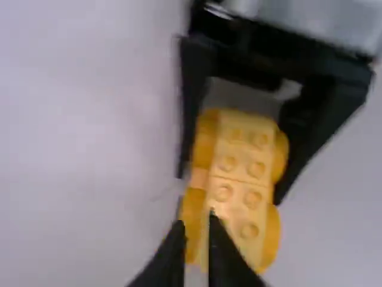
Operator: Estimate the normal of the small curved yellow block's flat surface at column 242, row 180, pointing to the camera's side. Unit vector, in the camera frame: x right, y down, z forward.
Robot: (0.03, -0.26, -0.96)
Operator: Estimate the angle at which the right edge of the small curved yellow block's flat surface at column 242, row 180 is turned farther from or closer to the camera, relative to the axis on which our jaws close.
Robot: Farther from the camera by 3 degrees.
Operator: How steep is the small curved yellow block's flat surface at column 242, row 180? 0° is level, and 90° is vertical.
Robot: 3 degrees.
